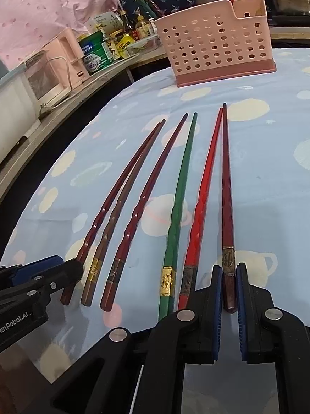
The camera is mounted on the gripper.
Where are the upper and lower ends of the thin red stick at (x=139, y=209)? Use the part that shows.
(x=187, y=113) and (x=104, y=310)
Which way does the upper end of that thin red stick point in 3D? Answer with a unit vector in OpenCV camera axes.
(0.32, -0.80, 0.51)
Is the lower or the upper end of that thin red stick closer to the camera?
Lower
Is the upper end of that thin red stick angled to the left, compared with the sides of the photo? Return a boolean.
False
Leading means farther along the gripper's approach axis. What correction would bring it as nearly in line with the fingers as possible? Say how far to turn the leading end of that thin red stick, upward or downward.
Turn it 42° down
